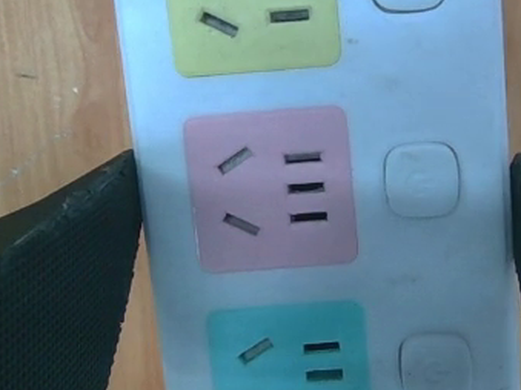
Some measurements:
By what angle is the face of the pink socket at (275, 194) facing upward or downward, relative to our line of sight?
18° down

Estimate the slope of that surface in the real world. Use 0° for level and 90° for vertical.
9°

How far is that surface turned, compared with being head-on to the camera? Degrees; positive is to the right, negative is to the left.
-7

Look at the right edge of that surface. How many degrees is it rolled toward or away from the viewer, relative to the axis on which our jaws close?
0°

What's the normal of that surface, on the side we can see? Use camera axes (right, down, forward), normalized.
x=-0.14, y=0.31, z=-0.94

